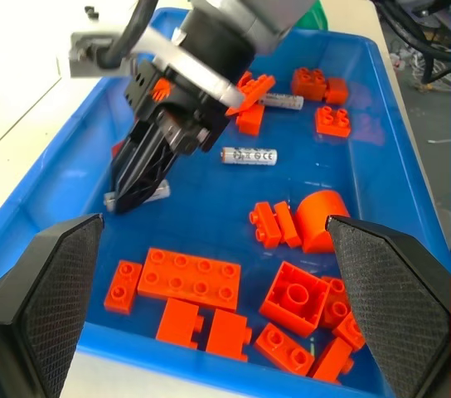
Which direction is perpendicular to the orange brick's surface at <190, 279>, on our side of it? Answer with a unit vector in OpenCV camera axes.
[0.12, -0.62, -0.78]

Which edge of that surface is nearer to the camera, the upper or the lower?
lower

